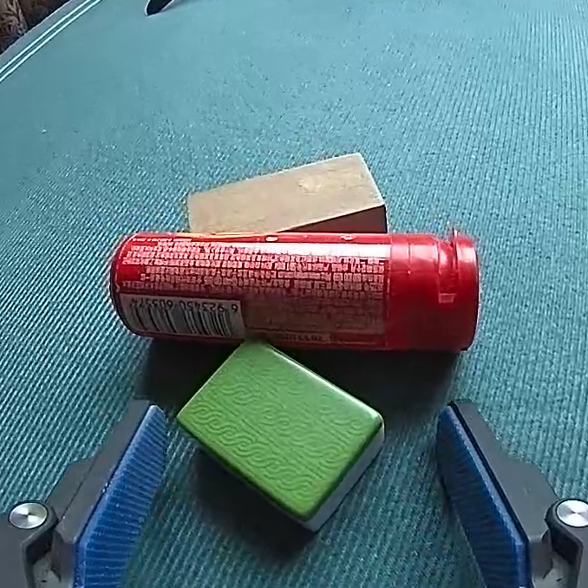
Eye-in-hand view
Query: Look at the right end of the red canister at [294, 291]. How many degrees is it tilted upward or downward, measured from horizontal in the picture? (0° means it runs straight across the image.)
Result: Downward by 1 deg.
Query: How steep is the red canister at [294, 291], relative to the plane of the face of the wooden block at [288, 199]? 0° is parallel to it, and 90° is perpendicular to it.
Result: 0 deg.
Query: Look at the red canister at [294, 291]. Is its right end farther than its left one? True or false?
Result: False.
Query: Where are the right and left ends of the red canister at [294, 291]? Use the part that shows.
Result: [478, 292] and [110, 288]
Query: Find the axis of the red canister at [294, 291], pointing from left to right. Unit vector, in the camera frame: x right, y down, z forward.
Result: [0.98, 0.01, -0.21]
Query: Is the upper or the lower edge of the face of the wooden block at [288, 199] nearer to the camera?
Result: The lower edge.
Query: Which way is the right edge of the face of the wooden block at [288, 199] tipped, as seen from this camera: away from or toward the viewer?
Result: Toward the viewer.
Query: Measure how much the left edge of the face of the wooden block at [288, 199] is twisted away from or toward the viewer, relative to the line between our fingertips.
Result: Away from the viewer by 9 deg.
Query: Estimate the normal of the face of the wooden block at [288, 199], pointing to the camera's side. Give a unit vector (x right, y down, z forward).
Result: [-0.16, -0.58, -0.80]
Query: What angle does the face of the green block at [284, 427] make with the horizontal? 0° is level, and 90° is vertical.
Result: 2 deg.
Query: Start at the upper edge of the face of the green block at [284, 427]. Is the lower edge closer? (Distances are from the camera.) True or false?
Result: True.
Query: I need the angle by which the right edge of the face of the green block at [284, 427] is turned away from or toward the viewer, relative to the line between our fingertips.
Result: Toward the viewer by 7 deg.
